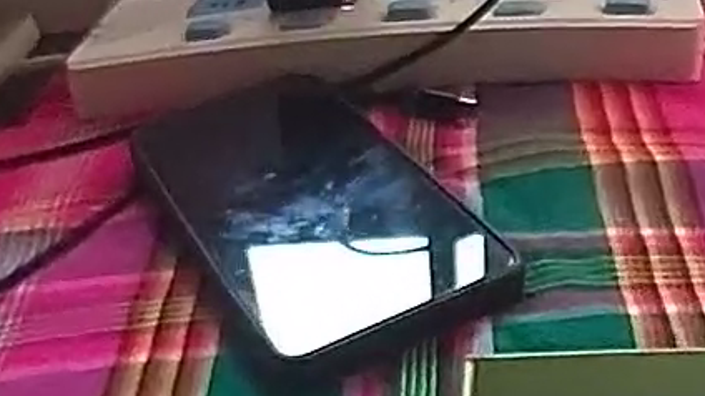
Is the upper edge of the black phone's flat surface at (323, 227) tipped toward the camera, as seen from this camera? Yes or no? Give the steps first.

Normal (right, down, forward): (-0.13, -0.84, -0.52)
Result: No

